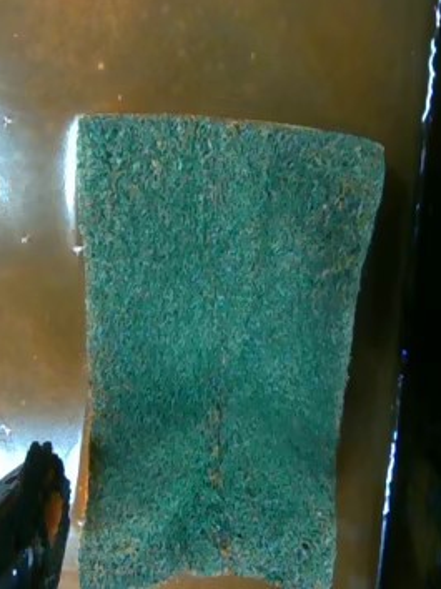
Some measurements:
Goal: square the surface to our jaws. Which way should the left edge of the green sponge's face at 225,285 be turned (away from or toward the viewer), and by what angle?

Turn it away from the viewer by 9°

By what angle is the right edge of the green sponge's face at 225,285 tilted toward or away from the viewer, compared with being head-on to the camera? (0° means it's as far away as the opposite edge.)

Away by 8°

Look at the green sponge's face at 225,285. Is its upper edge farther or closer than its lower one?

Closer

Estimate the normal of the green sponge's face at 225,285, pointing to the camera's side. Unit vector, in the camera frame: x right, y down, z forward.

(0.12, 0.28, -0.95)

